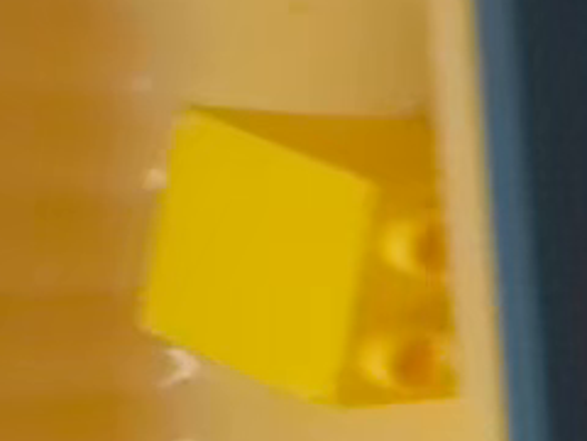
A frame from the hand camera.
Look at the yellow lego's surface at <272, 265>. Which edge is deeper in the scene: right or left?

left

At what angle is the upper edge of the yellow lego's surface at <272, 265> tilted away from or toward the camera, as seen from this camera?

toward by 3 degrees

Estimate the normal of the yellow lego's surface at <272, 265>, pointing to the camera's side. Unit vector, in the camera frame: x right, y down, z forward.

[-0.83, 0.01, -0.56]

